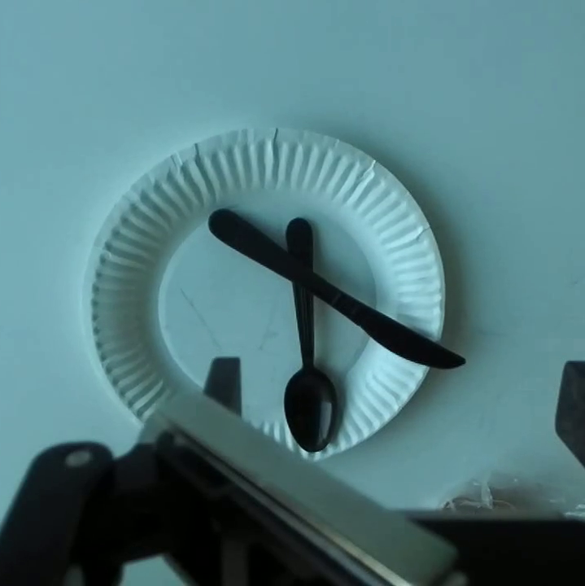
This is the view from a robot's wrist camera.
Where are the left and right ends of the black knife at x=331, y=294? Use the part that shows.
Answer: x=210, y=215 and x=455, y=376
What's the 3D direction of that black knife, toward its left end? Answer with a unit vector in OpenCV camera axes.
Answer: x=-0.83, y=-0.54, z=-0.17
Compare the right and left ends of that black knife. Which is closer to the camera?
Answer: left
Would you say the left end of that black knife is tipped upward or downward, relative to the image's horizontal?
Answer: up
